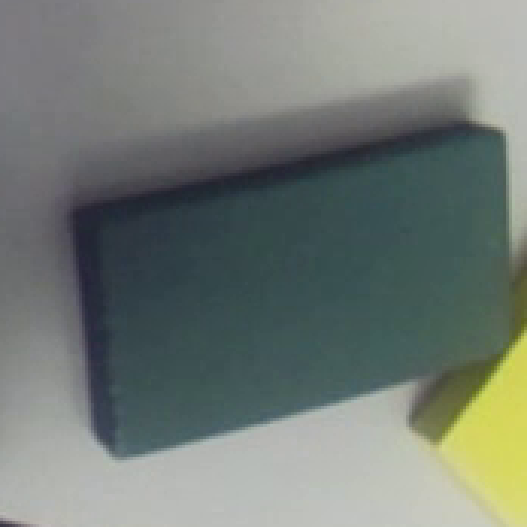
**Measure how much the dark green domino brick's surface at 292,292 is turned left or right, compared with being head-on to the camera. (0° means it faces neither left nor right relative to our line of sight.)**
28° right

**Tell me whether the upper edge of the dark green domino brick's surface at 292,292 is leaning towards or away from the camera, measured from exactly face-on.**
towards

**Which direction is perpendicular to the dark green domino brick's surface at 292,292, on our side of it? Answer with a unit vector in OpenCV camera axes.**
x=0.44, y=0.24, z=-0.87

